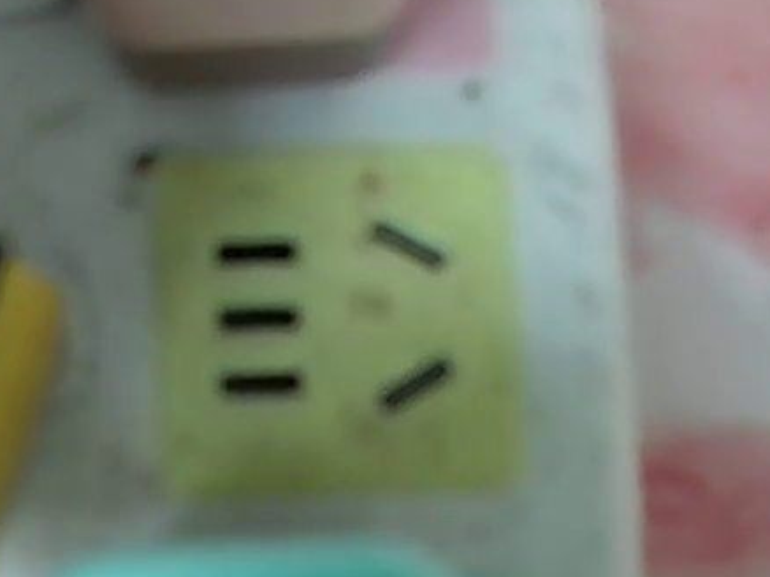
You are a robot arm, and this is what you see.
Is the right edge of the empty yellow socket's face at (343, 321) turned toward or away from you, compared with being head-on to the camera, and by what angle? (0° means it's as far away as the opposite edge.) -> Away from me by 2 deg.
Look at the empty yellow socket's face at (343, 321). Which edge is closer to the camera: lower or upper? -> The lower edge.
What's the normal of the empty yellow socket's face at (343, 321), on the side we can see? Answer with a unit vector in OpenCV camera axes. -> x=0.07, y=-0.21, z=-0.98
